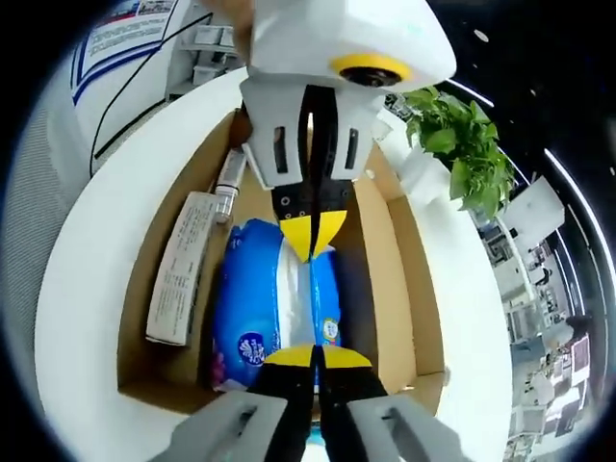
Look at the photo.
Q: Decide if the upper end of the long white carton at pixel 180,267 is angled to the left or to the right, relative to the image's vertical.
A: to the right
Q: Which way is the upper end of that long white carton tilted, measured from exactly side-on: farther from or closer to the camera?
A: farther from the camera
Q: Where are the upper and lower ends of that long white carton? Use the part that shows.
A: 206,191 and 167,345
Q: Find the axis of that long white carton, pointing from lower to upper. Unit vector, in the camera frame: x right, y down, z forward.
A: [-0.02, -0.81, 0.58]
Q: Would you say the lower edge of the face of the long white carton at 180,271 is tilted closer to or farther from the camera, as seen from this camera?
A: closer to the camera
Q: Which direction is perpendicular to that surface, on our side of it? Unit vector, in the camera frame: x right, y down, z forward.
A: [0.46, -0.52, -0.72]
